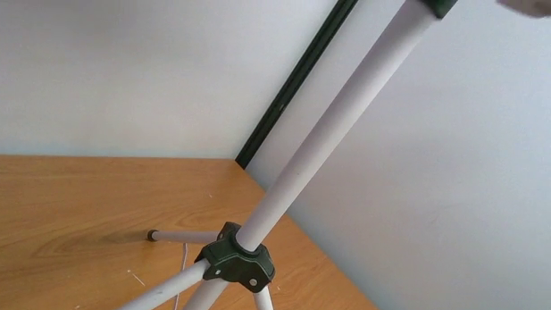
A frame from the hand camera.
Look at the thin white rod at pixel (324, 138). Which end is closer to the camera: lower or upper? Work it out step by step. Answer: Ends: upper (425, 5); lower (242, 246)
Axis, lower to upper (right, down, forward): [0.56, -0.78, -0.29]
Result: Upper.
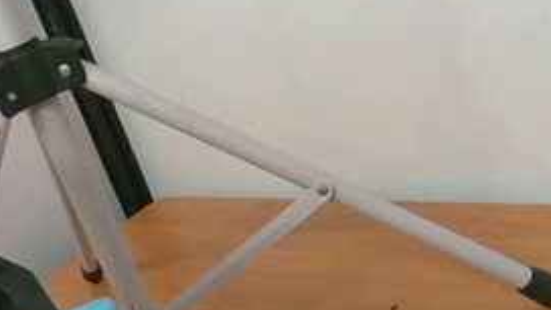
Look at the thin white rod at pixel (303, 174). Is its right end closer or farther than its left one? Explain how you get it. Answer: Ends: right (530, 279); left (82, 73)
Axis, left to right (right, down, forward): [0.90, 0.42, 0.12]
Result: Farther.
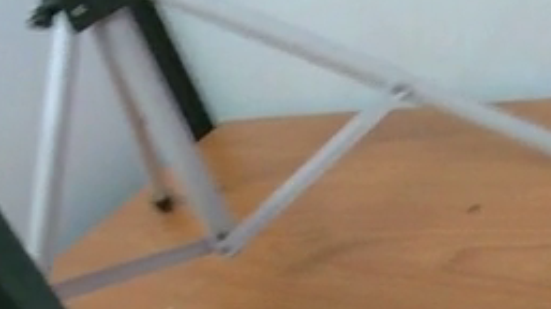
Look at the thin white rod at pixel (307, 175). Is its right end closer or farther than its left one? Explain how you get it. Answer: Ends: right (394, 94); left (223, 252)
Axis, left to right (right, down, forward): [0.69, -0.65, -0.32]
Result: Closer.
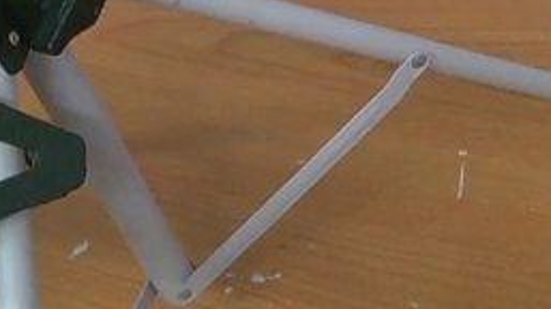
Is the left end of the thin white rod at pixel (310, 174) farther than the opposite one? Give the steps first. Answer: Ends: left (189, 290); right (429, 58)
Axis, right to left (right, down, forward): [-0.70, 0.68, 0.21]
Result: Yes.
